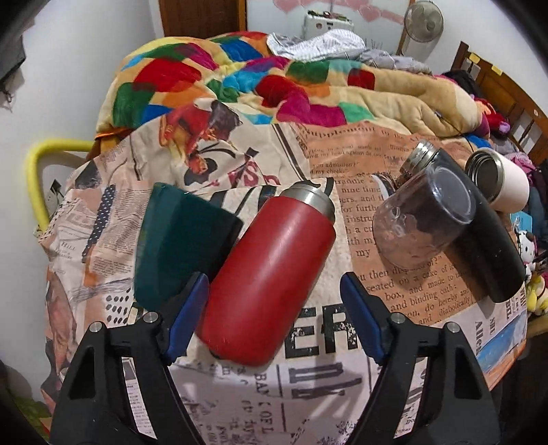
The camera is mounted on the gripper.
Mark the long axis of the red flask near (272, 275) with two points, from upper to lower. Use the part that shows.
(316, 187) and (226, 361)
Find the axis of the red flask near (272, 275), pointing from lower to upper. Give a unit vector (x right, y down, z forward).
[0.44, -0.80, 0.40]
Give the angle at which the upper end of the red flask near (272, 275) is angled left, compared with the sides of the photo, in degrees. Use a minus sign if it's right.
-27
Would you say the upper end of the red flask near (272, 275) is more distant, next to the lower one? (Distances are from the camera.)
Yes
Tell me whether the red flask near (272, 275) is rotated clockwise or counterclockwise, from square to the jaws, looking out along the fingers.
Clockwise
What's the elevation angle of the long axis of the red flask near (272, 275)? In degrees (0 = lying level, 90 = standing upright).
0 deg
